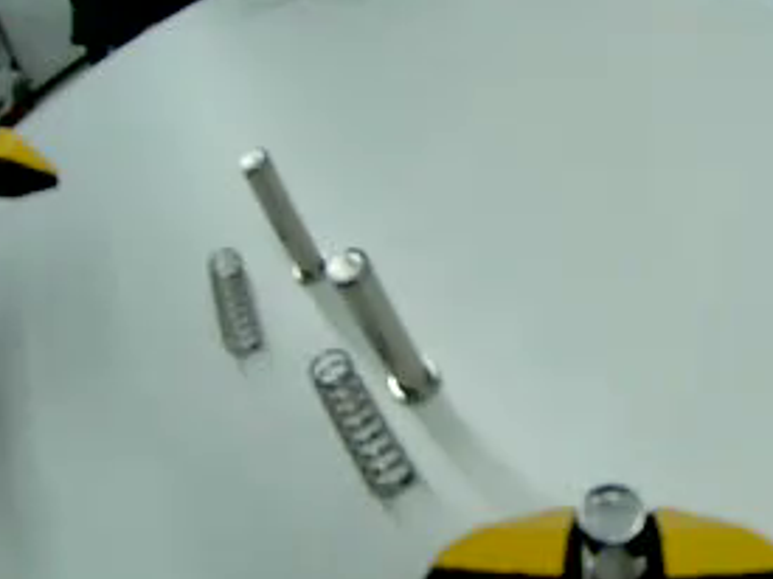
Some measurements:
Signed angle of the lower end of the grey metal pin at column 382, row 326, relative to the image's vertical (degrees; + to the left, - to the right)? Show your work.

Ends: lower column 425, row 398; upper column 341, row 252
Result: -30

